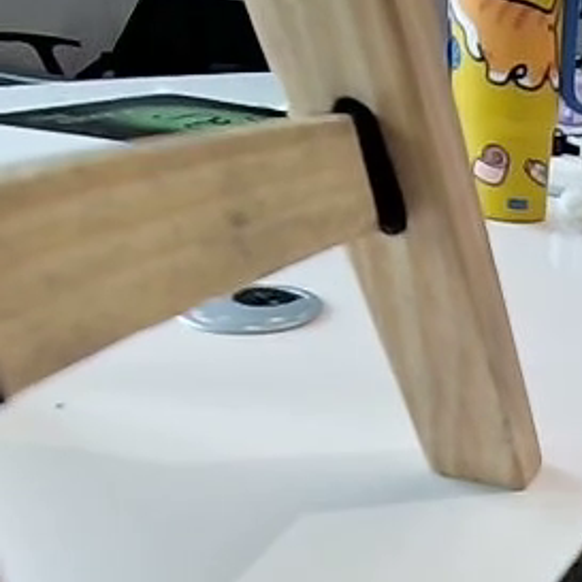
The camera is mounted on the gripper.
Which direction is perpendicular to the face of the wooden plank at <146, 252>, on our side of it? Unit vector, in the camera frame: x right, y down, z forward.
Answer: x=0.73, y=0.00, z=-0.68
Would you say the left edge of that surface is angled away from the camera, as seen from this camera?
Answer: Nope
